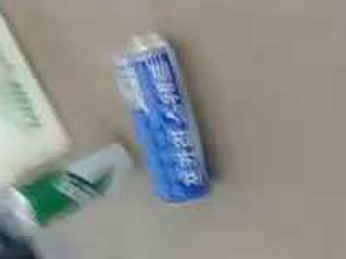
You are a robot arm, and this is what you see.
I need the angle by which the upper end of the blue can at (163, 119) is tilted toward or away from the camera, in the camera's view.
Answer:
13 degrees toward
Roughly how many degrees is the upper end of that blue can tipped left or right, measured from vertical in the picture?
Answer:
17 degrees left
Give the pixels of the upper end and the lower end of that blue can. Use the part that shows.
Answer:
(137, 36) and (186, 202)
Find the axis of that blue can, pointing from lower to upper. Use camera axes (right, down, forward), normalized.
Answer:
[-0.26, -0.94, -0.24]
